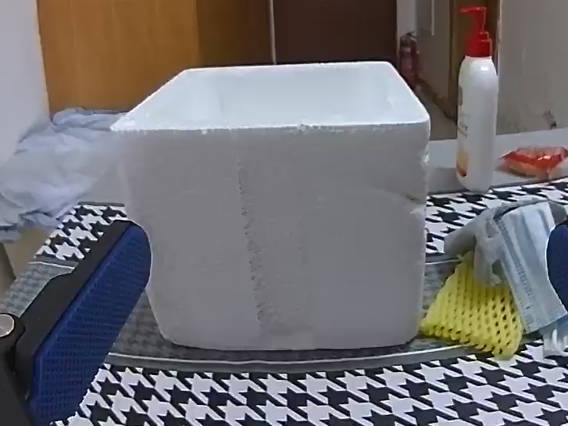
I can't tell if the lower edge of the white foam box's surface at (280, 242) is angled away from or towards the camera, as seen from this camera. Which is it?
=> Away from the camera.
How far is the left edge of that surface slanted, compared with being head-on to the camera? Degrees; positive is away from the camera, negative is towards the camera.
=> 4
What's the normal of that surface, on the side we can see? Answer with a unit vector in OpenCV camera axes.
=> (-0.06, 0.48, -0.88)
